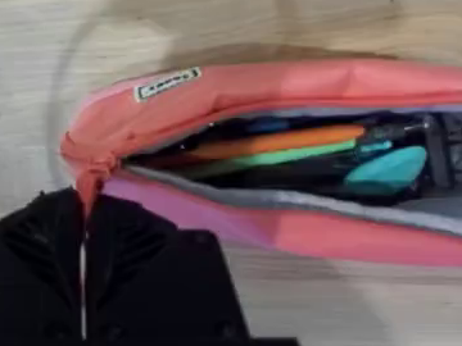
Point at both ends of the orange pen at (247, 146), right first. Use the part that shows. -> (364, 127) and (146, 163)
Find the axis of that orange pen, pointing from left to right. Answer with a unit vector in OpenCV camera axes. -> [0.99, -0.16, 0.02]
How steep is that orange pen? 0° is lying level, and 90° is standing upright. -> 5 deg
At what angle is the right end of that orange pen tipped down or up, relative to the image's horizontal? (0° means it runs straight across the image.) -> Up by 9 deg
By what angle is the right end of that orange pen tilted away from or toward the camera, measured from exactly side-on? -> Away from the camera by 4 deg
